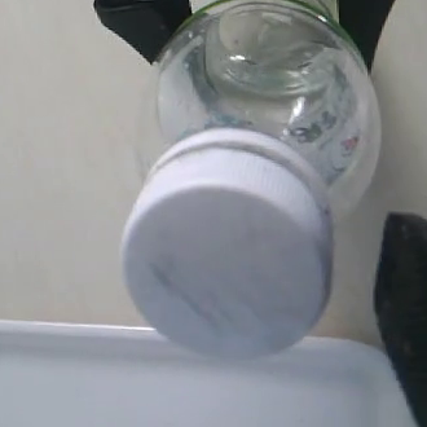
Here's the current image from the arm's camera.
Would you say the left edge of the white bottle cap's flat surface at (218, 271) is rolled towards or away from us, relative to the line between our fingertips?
Away.
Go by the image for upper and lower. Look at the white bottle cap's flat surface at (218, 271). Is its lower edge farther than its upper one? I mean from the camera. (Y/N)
Y
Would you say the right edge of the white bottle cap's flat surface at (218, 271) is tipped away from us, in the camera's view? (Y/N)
N
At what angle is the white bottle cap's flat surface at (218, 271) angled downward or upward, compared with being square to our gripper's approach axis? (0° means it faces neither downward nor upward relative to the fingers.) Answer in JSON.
{"direction": "none", "degrees": 0}
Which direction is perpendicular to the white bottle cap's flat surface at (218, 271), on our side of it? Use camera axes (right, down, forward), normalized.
[-0.21, 0.51, -0.83]
